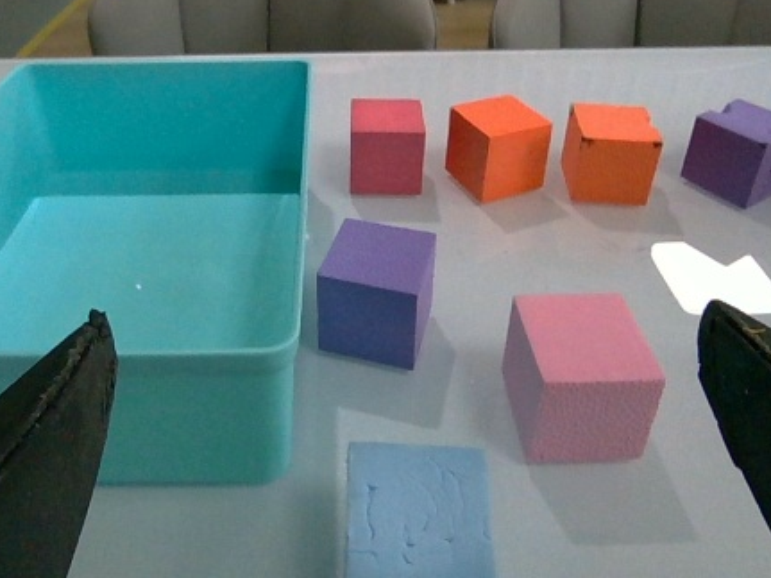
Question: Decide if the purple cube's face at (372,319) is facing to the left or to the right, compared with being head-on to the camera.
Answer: left

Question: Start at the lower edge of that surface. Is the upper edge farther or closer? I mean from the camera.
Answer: closer

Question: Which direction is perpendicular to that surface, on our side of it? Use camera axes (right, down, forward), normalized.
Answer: x=-0.20, y=0.67, z=-0.71

